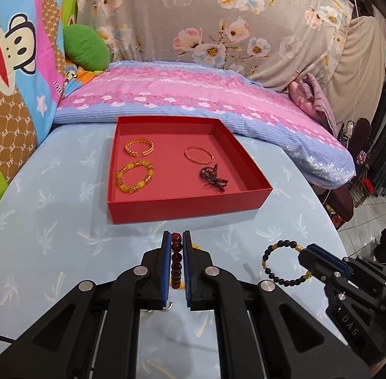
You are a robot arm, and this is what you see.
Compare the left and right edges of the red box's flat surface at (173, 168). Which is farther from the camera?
The right edge

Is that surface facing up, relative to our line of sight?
Yes

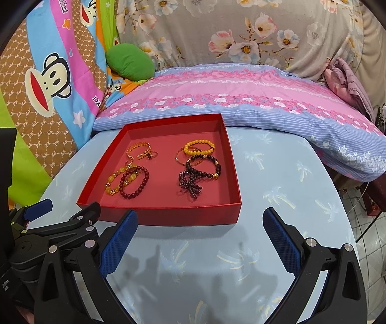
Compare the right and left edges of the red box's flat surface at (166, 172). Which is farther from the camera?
The left edge

